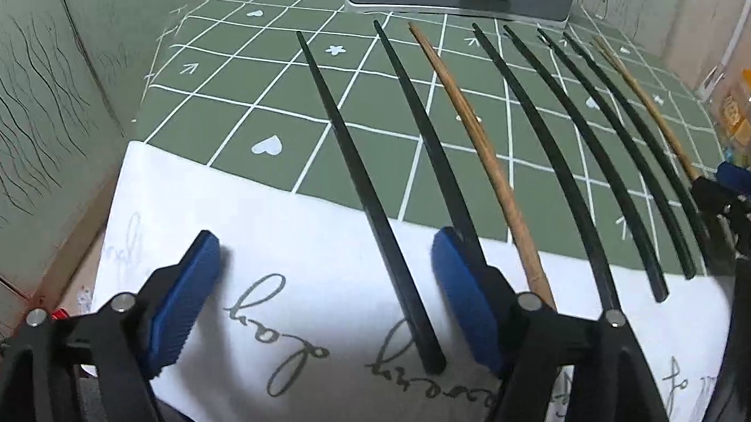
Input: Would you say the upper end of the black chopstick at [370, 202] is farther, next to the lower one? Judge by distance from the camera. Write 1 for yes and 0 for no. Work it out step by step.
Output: Ends: upper [297, 31]; lower [437, 374]
Axis, lower to upper (right, down, forward): (-0.33, -0.79, 0.51)
Result: 1
